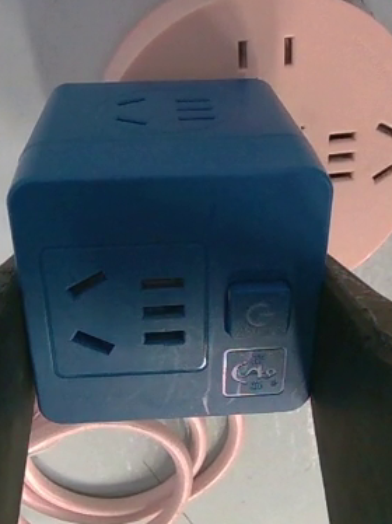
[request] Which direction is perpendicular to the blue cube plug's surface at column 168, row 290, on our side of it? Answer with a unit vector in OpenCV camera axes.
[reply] (0.09, 0.50, -0.86)
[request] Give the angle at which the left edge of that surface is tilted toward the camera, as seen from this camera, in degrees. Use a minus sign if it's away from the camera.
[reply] 4
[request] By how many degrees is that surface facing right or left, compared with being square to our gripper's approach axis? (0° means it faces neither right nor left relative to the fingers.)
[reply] 5° right
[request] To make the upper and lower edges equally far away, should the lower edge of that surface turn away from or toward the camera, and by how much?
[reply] turn it 33° toward the camera
